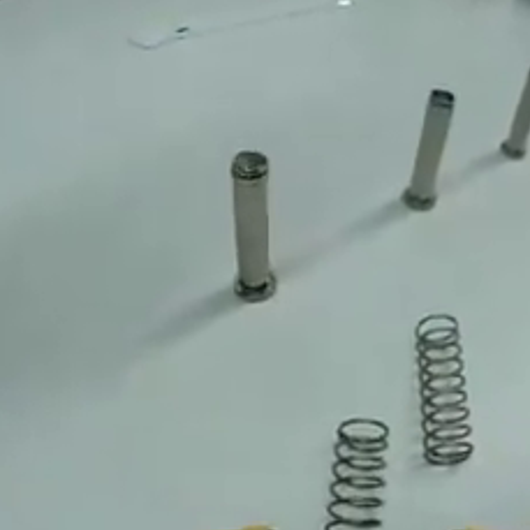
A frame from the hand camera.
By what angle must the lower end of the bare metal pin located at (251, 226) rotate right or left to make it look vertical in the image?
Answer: turn it left by 3 deg
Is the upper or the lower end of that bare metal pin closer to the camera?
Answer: upper
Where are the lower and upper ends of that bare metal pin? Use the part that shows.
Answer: (256, 302) and (249, 151)
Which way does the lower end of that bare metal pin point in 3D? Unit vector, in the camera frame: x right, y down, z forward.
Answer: [0.03, 0.70, 0.71]
